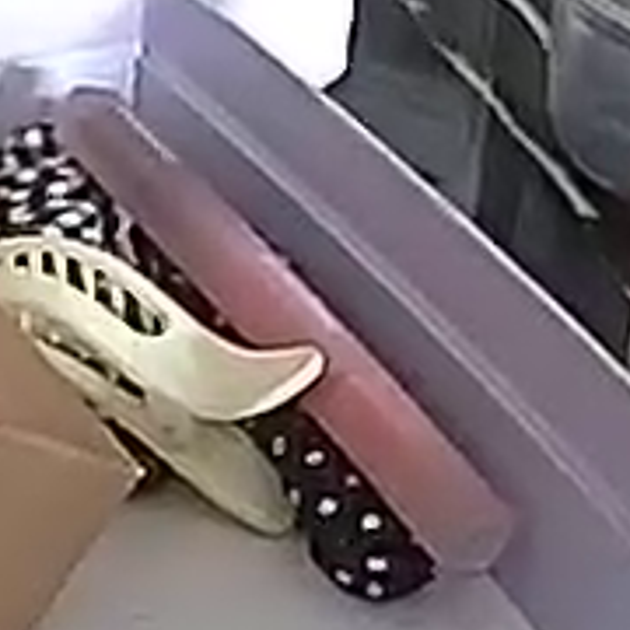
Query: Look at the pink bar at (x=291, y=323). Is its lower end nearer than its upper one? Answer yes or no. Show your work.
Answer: Ends: lower (x=500, y=560); upper (x=72, y=95)
Axis, upper to lower (right, down, forward): (0.59, 0.61, -0.53)
Result: Yes
